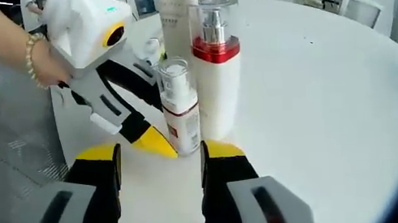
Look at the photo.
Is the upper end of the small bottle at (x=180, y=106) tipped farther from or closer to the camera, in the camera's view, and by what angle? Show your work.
Ends: upper (x=169, y=58); lower (x=190, y=154)
Axis, lower to upper (right, down, forward): x=-0.10, y=-0.75, z=-0.65
Result: closer to the camera by 42°
